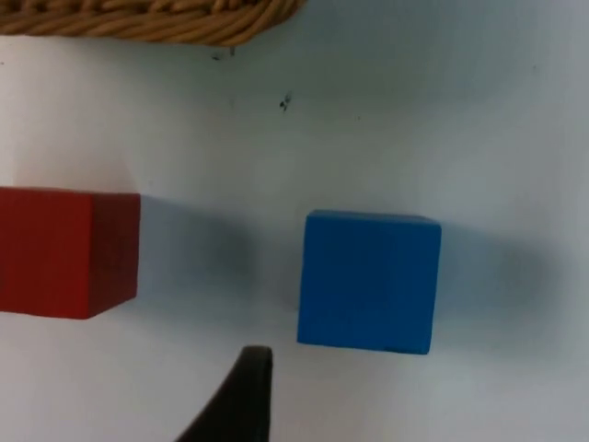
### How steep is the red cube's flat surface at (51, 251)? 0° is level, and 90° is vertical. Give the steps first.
Normal (right, down, forward): [-0.10, 0.02, -0.99]
Up: [-0.10, 0.03, -0.99]
Result: 1°.

